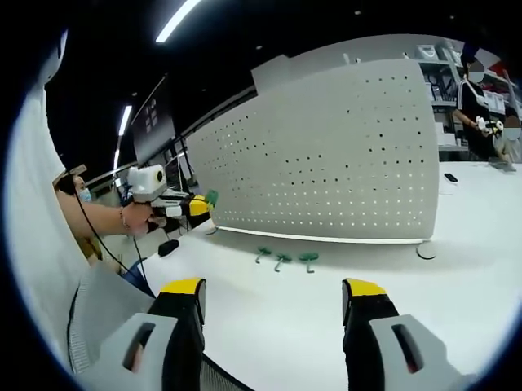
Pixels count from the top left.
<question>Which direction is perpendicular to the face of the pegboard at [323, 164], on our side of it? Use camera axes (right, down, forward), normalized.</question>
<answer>x=-0.58, y=0.37, z=-0.72</answer>
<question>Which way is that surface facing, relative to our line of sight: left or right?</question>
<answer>Left</answer>
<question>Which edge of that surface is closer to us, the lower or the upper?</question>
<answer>The upper edge</answer>
